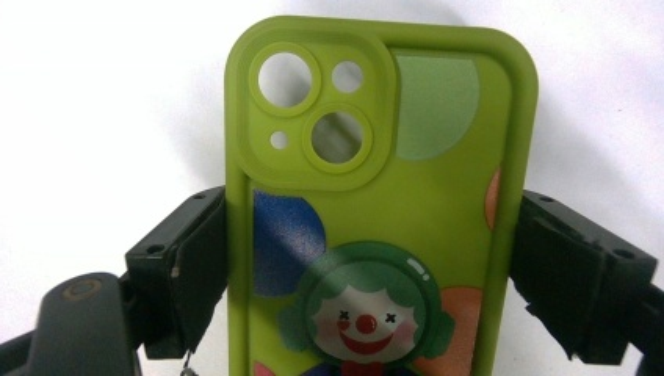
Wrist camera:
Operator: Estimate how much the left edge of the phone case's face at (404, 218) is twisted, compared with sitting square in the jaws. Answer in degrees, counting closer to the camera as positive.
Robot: -1
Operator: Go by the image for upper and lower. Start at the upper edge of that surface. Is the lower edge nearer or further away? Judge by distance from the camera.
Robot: further away
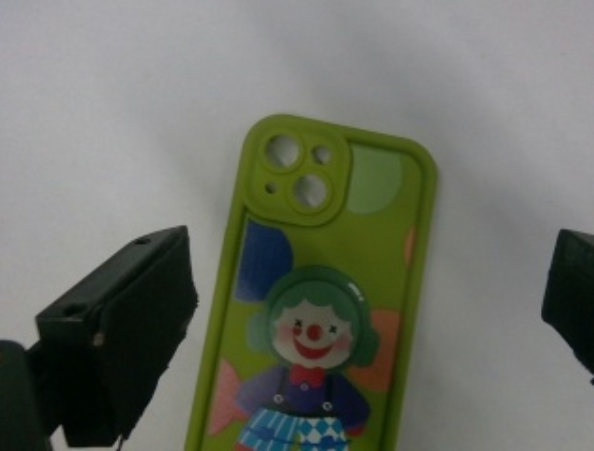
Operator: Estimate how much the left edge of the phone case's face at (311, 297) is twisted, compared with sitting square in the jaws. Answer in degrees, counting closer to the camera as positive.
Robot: 4
